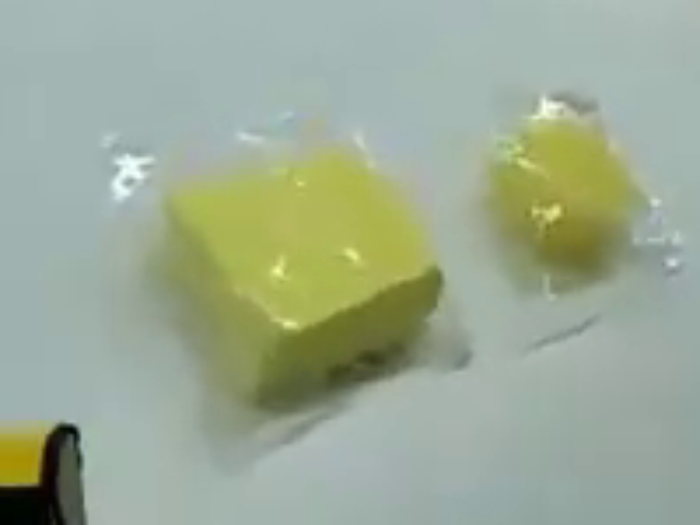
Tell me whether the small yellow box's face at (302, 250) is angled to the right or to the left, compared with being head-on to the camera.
right

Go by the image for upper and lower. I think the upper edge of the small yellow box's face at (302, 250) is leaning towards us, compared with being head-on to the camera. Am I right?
nope

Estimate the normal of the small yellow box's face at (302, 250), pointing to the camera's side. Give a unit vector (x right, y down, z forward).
[0.29, -0.65, -0.70]

